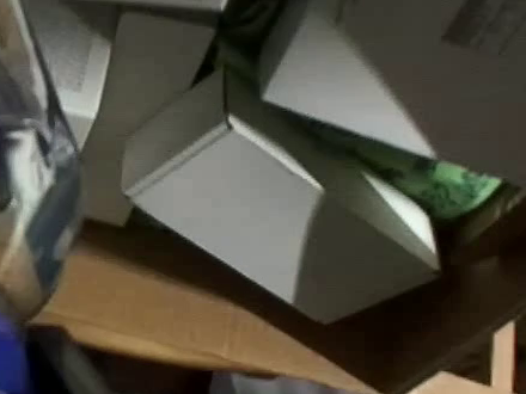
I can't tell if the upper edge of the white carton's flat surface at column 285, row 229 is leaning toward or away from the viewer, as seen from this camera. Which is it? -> toward
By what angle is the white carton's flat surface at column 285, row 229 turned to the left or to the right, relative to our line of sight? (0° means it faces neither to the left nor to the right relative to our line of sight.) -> right by 3 degrees
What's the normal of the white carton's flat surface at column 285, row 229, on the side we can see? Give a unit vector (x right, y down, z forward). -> x=0.03, y=0.70, z=-0.71
